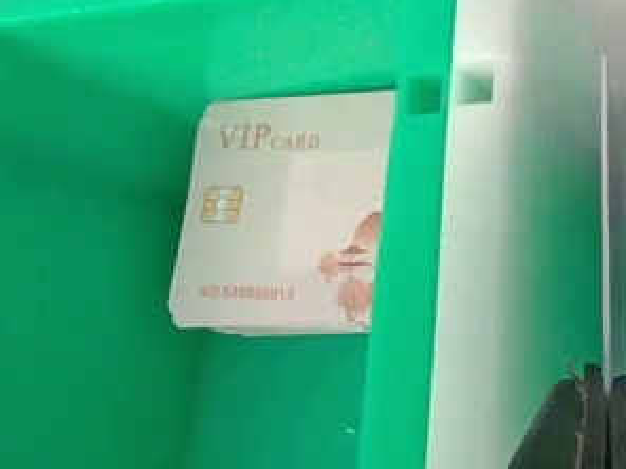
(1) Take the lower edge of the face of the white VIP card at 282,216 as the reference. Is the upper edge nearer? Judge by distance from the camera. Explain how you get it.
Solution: Normal (right, down, forward): x=-0.57, y=-0.17, z=-0.80
Result: No
